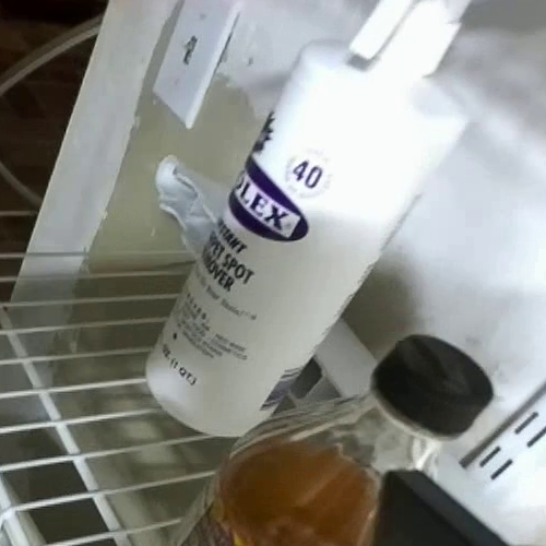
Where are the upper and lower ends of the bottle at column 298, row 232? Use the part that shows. column 433, row 1 and column 186, row 425
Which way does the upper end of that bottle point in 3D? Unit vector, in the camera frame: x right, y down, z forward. [0.43, -0.80, -0.42]
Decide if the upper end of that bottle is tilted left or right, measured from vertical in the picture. right
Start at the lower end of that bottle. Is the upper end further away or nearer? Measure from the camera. nearer
